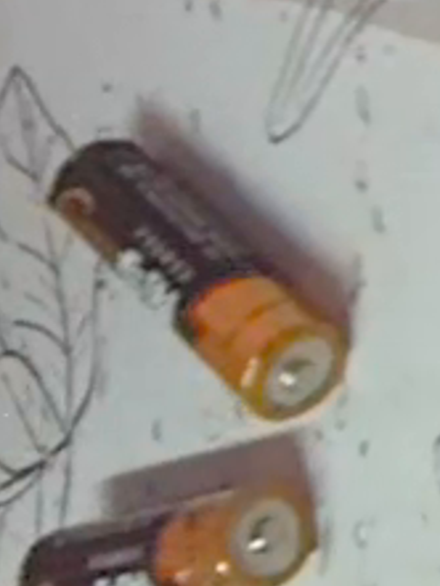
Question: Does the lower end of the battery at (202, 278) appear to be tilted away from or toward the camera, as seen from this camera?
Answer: Toward

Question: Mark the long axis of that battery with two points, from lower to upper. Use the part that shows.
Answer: (321, 401) and (77, 149)

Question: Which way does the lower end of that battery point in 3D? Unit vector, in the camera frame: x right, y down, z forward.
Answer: (0.46, 0.51, -0.72)

